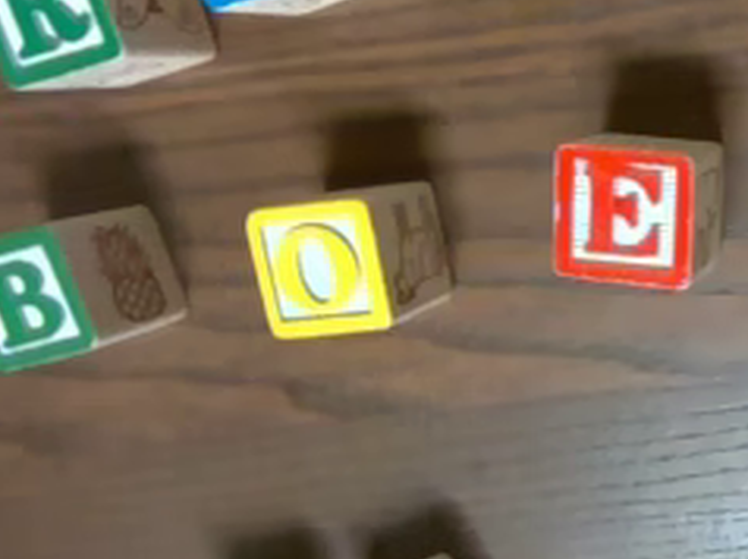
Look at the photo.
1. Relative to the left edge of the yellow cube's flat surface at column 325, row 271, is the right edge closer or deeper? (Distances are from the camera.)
closer
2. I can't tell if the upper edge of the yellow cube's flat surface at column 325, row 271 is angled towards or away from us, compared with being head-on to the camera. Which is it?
towards
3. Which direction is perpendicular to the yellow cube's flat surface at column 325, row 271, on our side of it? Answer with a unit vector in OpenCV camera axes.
(-0.49, 0.22, -0.84)
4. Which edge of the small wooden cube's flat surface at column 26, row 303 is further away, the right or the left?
left
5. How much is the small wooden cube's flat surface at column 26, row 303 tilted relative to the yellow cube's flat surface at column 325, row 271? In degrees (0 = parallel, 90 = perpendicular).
0°
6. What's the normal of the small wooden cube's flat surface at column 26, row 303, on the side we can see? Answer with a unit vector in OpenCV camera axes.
(-0.49, 0.22, -0.84)
